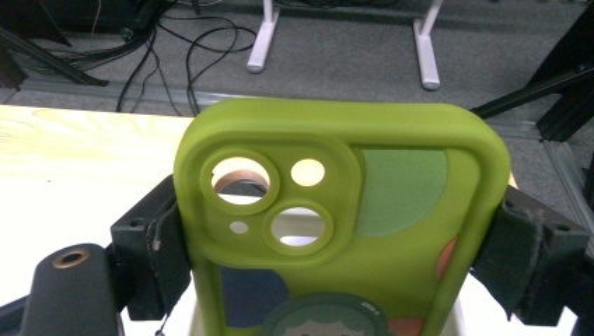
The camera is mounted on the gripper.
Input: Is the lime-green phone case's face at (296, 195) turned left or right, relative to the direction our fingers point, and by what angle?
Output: 0°
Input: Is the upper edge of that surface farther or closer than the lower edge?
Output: Closer
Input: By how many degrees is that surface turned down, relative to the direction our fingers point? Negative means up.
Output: 6
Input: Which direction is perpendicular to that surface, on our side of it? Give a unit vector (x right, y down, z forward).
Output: [0.01, 0.41, -0.91]
